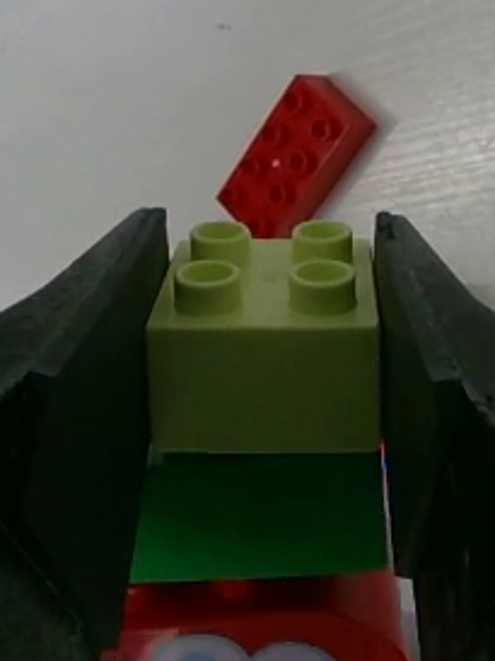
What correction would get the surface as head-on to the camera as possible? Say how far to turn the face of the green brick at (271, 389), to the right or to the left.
Turn it right by 4 deg

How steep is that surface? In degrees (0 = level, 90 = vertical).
34 deg

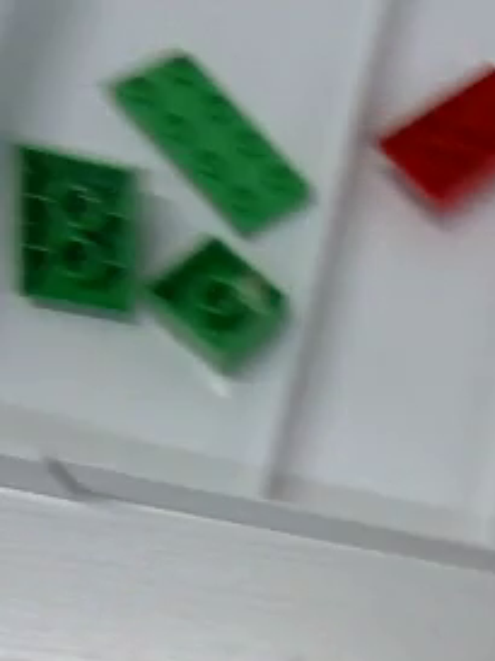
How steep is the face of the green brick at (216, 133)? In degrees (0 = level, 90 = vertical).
3 deg

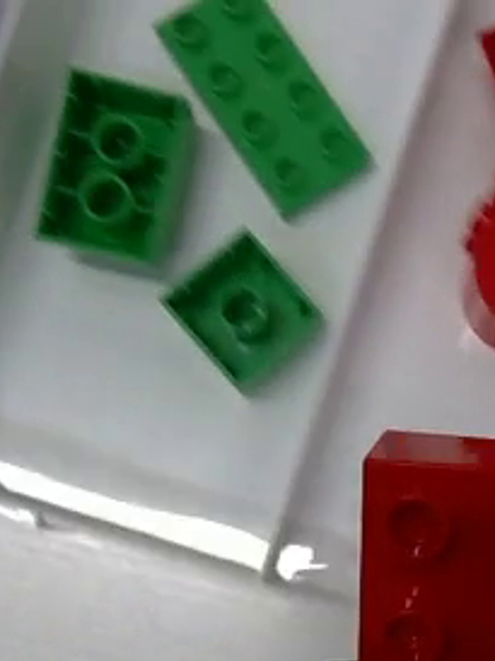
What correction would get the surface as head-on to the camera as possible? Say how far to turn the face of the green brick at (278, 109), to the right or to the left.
Turn it right by 5 deg

